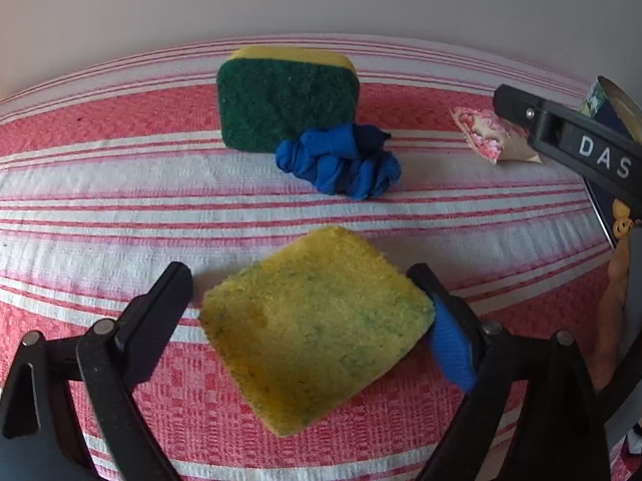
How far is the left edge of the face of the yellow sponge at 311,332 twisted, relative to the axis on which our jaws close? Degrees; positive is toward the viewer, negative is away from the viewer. -3
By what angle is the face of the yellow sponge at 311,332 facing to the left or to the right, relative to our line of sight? 0 degrees
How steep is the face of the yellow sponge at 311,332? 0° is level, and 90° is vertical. 4 degrees
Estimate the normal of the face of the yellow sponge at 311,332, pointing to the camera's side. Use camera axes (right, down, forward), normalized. [0.03, -0.41, -0.91]
